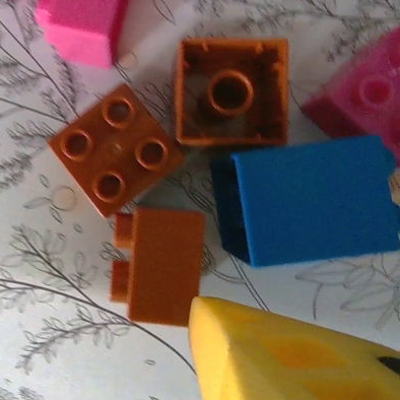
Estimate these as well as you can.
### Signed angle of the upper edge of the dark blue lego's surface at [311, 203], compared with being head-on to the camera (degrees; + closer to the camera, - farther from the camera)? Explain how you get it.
Normal (right, down, forward): (0.20, 0.02, -0.98)
Result: 1

